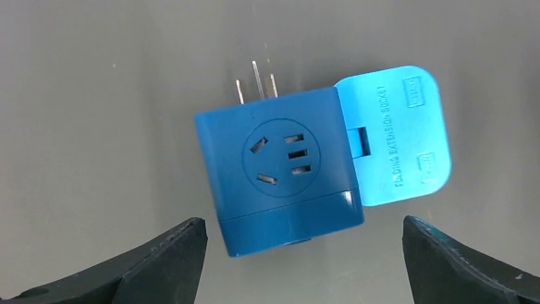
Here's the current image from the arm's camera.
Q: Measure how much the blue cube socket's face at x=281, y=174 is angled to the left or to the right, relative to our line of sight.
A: 4 degrees right
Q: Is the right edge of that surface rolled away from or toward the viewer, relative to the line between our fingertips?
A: away
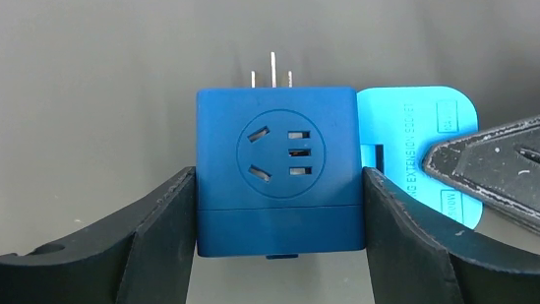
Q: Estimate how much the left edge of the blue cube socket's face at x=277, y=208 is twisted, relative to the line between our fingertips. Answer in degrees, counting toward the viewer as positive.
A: 4
